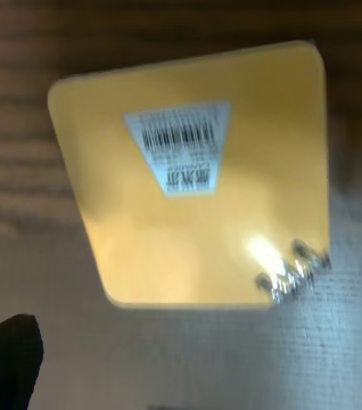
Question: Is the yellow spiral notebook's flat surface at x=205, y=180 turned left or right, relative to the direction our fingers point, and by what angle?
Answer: 10° left

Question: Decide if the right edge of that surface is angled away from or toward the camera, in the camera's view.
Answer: toward

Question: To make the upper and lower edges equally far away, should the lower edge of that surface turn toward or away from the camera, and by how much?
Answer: turn it 20° toward the camera

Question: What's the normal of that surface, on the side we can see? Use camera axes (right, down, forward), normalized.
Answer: x=-0.24, y=0.39, z=-0.89

